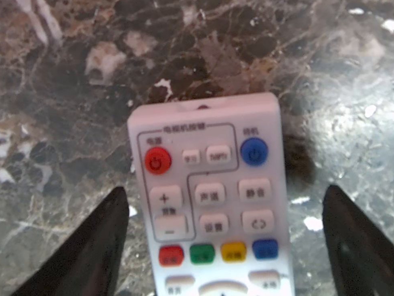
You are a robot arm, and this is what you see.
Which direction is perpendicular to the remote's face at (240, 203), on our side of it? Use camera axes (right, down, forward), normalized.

[-0.13, 0.48, -0.87]

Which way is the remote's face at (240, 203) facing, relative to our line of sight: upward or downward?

down

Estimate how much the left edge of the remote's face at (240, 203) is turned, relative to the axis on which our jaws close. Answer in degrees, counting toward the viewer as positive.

-3

